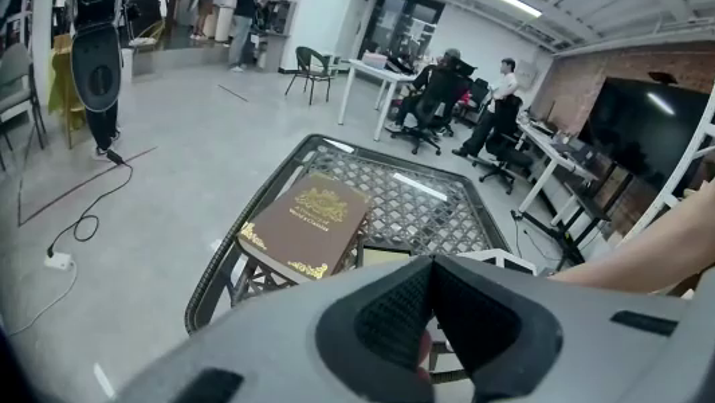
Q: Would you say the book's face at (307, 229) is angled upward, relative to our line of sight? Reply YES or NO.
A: YES
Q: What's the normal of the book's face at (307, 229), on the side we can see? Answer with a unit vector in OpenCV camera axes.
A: x=0.19, y=-0.71, z=-0.68
